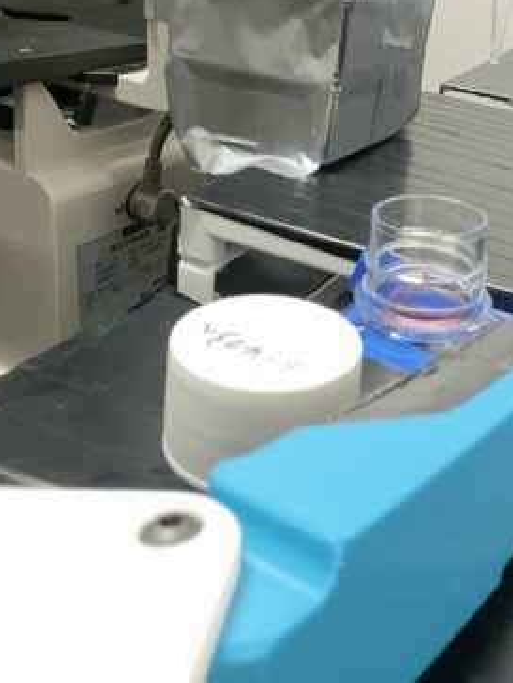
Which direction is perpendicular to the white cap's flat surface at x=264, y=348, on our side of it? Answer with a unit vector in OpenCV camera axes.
[0.03, -0.82, -0.57]
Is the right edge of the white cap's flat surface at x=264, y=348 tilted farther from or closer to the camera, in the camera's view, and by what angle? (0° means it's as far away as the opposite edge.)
farther by 4°
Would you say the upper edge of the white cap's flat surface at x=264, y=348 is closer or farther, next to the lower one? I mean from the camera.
farther
